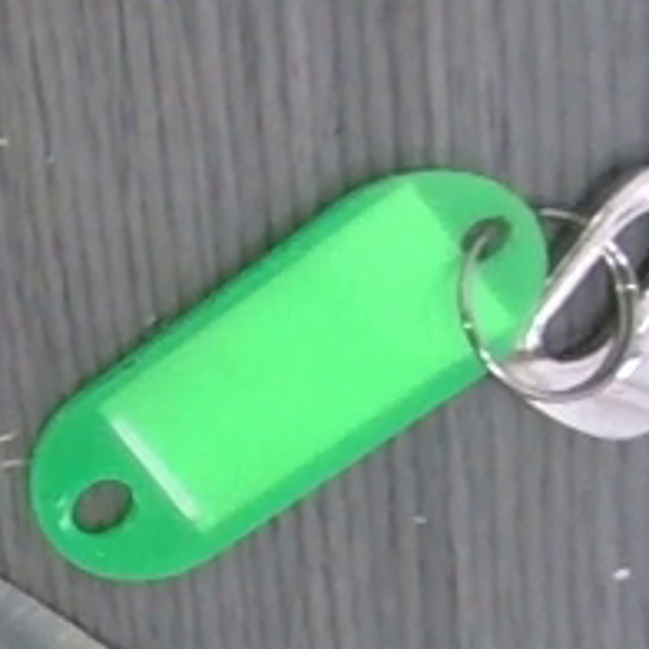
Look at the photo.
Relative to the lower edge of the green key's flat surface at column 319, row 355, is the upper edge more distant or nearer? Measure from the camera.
nearer
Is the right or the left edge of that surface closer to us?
left
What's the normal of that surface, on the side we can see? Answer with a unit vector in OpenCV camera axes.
x=0.49, y=0.22, z=-0.84
